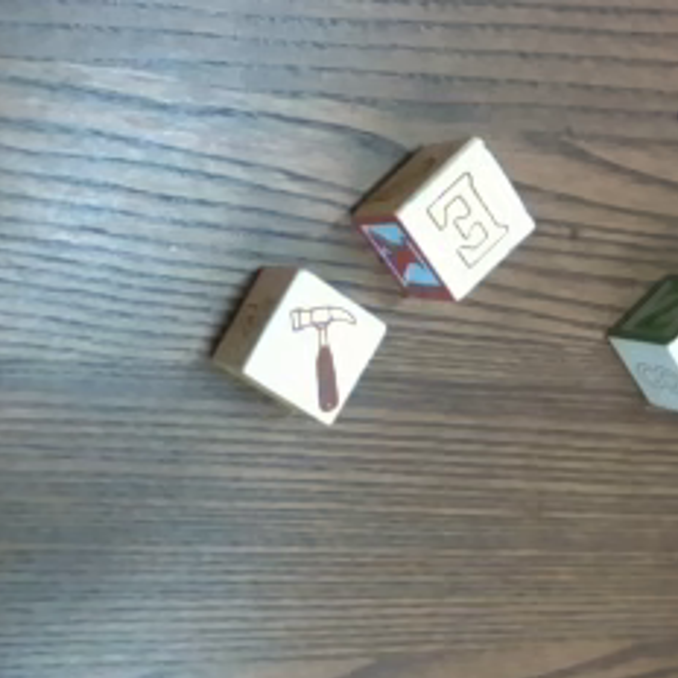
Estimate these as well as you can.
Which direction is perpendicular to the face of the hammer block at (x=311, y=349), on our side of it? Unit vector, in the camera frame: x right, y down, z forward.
x=0.39, y=0.07, z=-0.92
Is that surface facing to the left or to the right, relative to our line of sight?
Right
